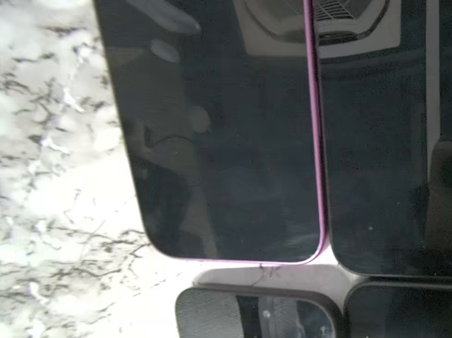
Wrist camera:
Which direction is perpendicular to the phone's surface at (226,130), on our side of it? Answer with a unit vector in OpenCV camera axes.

[-0.59, 0.05, -0.80]

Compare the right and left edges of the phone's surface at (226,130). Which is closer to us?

Right

